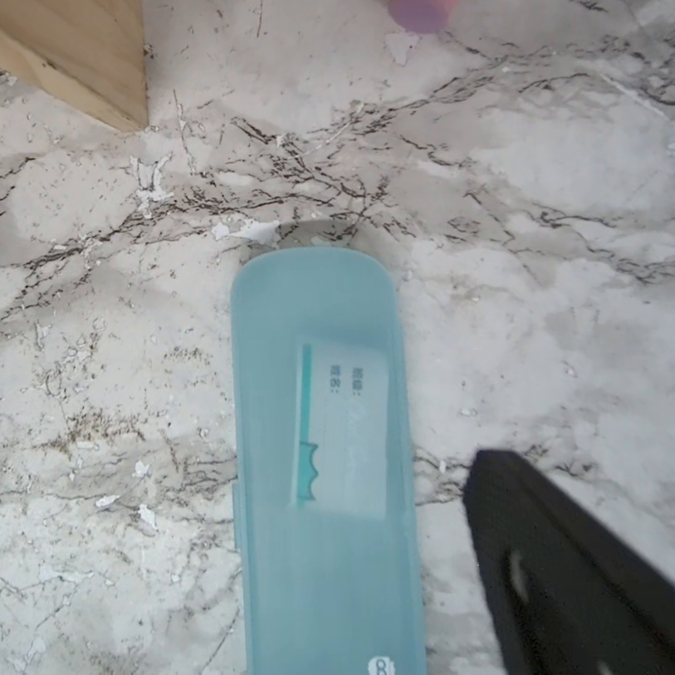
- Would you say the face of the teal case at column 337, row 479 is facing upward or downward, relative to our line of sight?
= Downward.
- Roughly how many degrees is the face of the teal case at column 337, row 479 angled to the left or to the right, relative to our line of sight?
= 6 deg to the right.
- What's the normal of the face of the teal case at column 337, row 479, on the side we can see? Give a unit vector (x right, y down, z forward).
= x=0.11, y=0.22, z=-0.97
